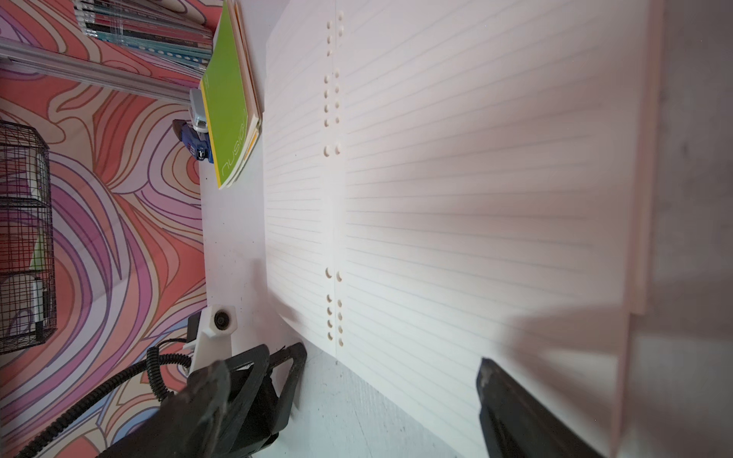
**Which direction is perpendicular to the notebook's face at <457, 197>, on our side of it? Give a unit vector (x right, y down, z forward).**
[-0.74, 0.06, -0.67]

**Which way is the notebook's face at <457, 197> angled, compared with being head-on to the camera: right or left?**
left

